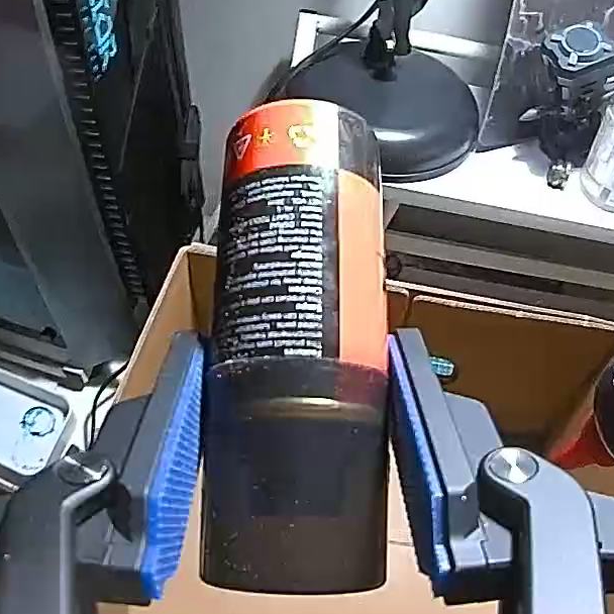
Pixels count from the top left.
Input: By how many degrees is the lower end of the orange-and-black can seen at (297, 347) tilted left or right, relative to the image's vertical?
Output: 2° left
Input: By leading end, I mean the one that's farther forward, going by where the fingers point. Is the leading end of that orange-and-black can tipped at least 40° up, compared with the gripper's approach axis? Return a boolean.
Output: true
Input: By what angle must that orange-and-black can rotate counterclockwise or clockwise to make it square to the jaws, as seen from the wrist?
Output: turn it 3° counterclockwise
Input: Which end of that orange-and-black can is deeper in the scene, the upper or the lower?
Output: the upper end
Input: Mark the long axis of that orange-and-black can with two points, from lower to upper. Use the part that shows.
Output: (287, 593) and (307, 99)
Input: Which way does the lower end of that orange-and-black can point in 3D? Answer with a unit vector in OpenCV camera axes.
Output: (-0.03, 0.97, -0.26)
